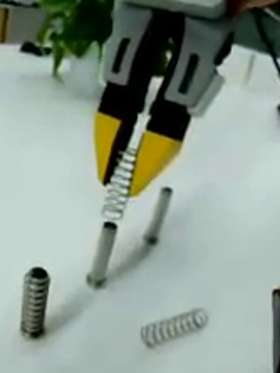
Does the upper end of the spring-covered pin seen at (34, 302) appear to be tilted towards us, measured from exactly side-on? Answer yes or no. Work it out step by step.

Ends: upper (38, 267); lower (31, 338)
Axis, lower to upper (right, down, forward): (0.22, -0.87, -0.44)
Result: Yes

